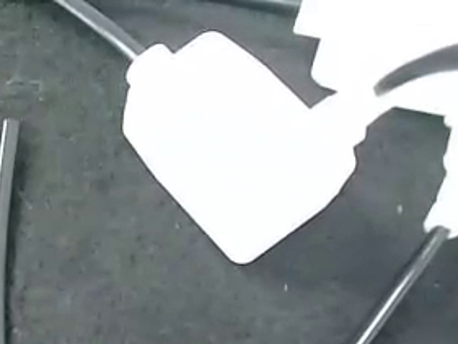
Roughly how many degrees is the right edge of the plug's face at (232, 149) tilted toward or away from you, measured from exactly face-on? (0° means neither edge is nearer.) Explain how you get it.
Normal (right, down, forward): [0.00, -0.18, -0.98]
Result: 0°
